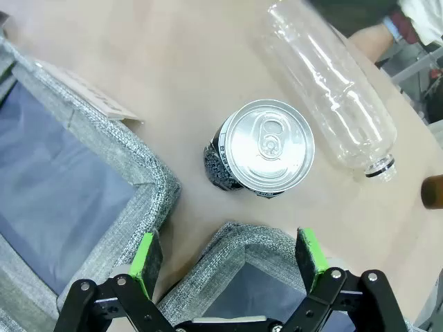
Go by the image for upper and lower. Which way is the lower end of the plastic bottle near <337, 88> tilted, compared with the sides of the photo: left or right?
right
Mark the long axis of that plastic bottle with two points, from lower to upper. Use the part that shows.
<381, 183> and <279, 1>
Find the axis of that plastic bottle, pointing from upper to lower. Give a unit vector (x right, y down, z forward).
x=0.49, y=0.87, z=0.03
